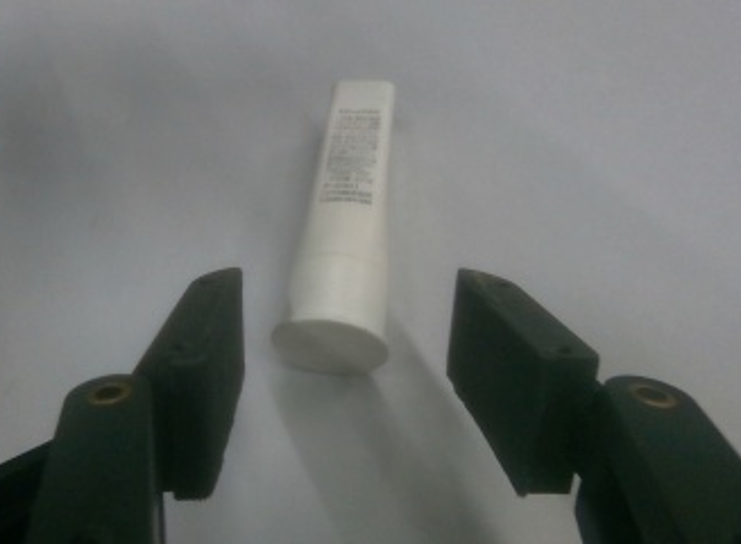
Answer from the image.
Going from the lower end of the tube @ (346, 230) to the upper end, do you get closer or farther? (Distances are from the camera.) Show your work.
Ends: upper (360, 80); lower (332, 373)
Axis, lower to upper (right, down, forward): (0.05, -0.82, 0.57)
Result: Farther
